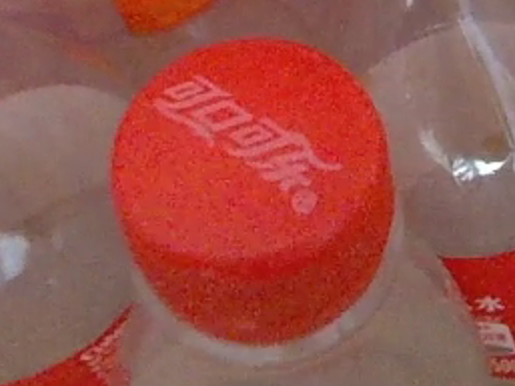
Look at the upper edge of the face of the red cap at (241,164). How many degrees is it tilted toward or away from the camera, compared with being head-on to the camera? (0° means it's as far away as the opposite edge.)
Away by 26°.

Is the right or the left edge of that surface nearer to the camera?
Right.

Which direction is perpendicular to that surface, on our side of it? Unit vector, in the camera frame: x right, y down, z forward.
x=-0.16, y=-0.40, z=-0.90

